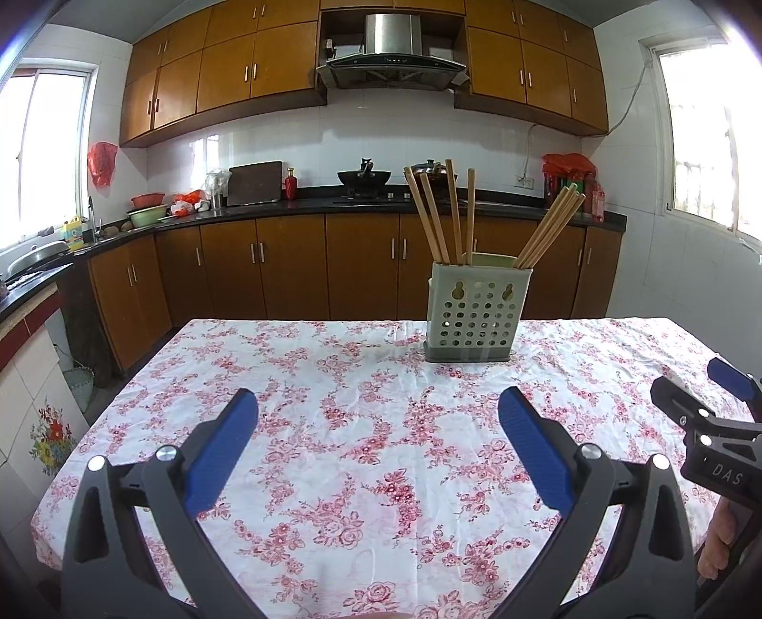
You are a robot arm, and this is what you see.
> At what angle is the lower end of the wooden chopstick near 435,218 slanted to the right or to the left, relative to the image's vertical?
15° right
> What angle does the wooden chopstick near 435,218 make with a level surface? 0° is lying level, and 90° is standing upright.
61°
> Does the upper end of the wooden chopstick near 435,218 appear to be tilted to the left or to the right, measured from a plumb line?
Left
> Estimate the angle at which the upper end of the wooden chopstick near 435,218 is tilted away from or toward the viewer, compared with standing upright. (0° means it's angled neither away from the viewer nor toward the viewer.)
25° toward
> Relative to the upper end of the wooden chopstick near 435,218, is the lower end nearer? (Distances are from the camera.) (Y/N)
N
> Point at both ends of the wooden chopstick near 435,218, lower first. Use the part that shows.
447,264 and 422,172
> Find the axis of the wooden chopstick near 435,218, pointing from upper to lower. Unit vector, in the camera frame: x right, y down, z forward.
x=0.32, y=0.66, z=0.68
